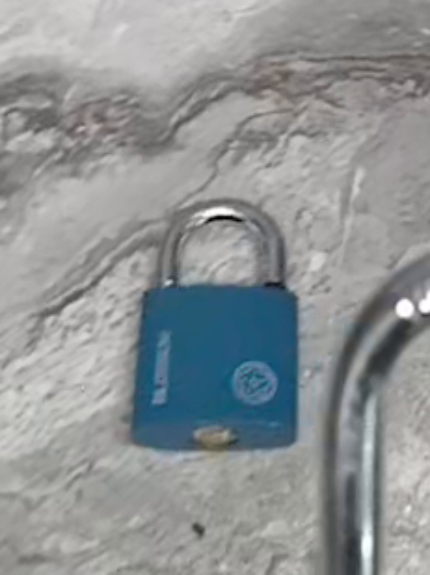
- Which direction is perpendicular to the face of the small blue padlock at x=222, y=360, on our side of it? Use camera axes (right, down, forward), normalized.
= (-0.02, -0.54, -0.84)
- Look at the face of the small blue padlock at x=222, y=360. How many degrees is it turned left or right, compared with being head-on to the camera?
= Left by 1°
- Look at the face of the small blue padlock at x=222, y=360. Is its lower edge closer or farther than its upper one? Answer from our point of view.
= Closer
